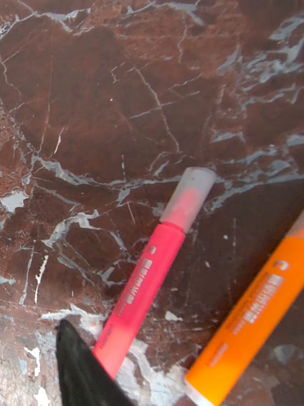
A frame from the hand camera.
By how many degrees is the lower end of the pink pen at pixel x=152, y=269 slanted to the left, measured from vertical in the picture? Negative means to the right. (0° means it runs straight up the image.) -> 28
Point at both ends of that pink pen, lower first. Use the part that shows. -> x=100, y=368 and x=204, y=168
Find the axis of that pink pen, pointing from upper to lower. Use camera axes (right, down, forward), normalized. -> x=-0.41, y=0.87, z=-0.25
